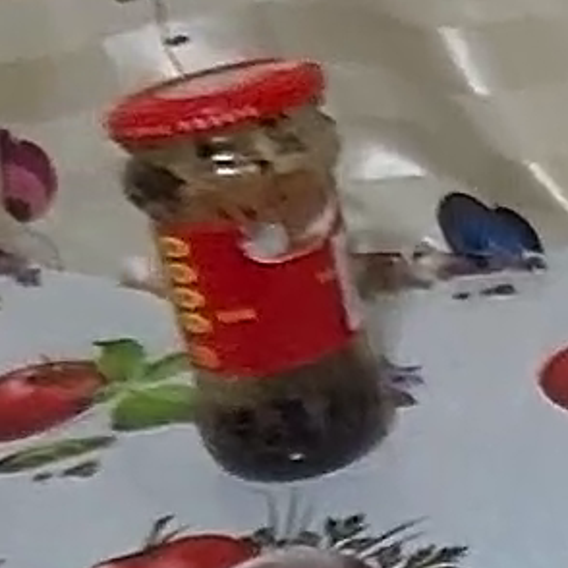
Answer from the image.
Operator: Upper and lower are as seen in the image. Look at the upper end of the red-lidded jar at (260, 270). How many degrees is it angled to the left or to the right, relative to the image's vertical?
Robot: 14 degrees left.
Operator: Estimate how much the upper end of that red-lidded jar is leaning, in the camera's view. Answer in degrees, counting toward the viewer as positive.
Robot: 21
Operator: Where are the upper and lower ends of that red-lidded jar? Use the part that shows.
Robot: (210, 69) and (310, 475)
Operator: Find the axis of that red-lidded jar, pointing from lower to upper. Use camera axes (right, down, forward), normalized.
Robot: x=-0.21, y=-0.91, z=-0.36
